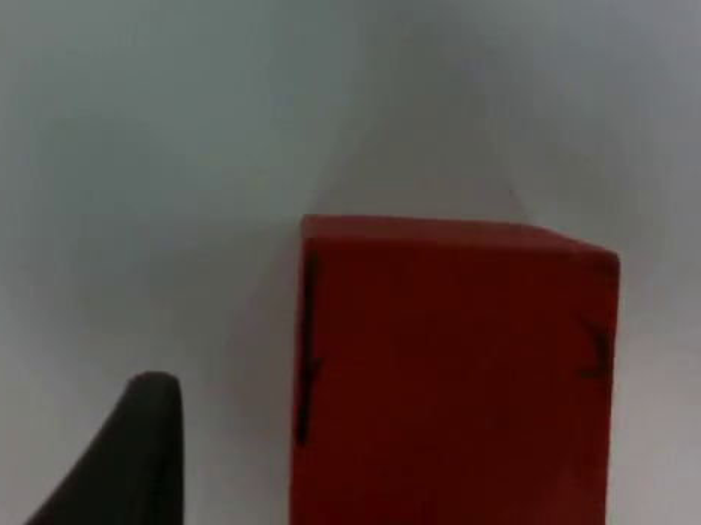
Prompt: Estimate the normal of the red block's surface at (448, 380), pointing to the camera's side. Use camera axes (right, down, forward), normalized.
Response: (0.04, 0.05, -1.00)

